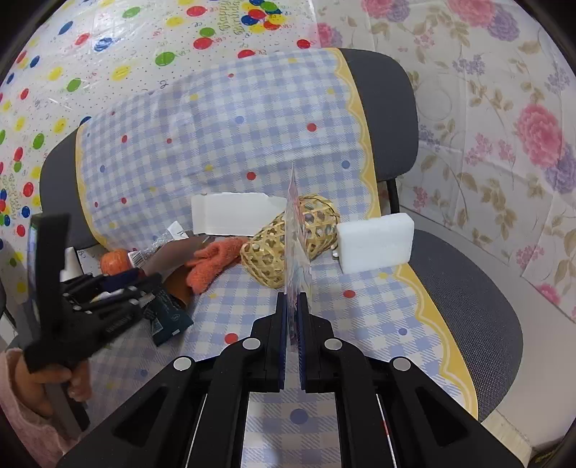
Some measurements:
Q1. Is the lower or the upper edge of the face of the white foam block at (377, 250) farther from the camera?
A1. The lower edge.

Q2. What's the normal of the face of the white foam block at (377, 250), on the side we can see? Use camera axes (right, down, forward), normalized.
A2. [0.00, 0.48, -0.88]

